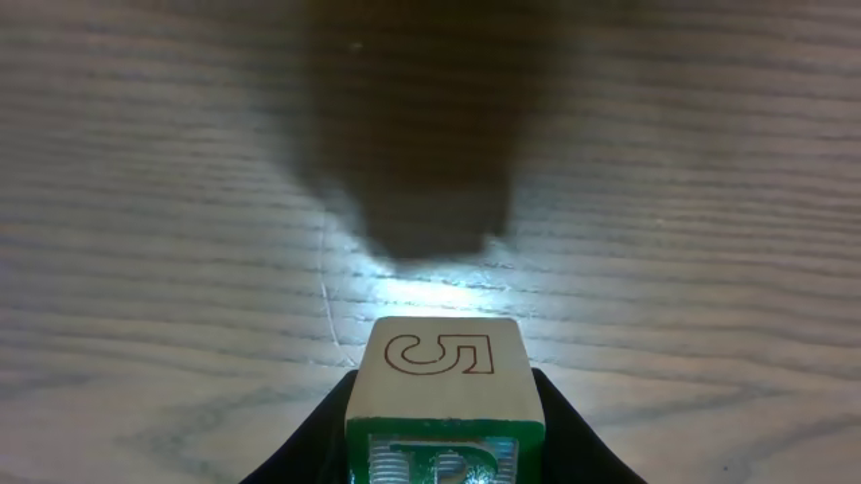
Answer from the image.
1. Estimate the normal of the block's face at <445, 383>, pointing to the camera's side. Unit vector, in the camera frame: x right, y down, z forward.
x=0.02, y=-0.88, z=-0.47
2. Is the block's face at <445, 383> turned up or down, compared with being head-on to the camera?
Up
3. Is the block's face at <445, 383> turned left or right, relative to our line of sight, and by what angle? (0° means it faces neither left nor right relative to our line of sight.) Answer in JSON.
{"direction": "right", "degrees": 3}
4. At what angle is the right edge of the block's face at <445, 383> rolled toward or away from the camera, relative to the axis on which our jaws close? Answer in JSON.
{"direction": "away", "degrees": 1}
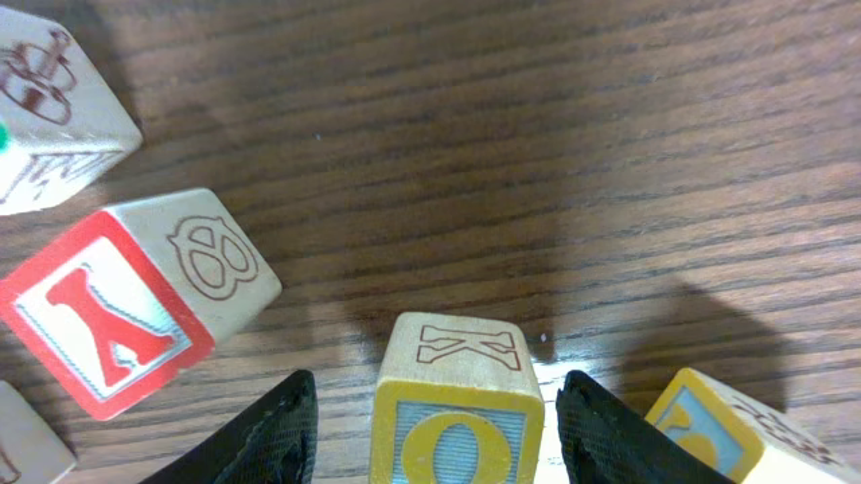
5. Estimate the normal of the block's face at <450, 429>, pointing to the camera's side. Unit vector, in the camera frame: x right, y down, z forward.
x=-0.05, y=0.22, z=-0.97
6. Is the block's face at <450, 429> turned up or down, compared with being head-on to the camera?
Down
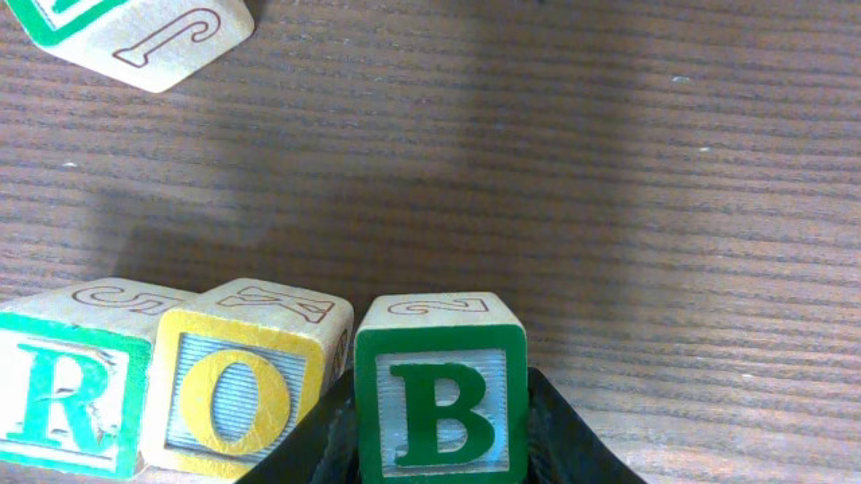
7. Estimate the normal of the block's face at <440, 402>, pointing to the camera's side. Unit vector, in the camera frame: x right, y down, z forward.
x=0.03, y=0.06, z=-1.00
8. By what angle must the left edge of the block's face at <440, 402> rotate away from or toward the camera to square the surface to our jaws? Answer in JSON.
{"turn": "away", "degrees": 2}
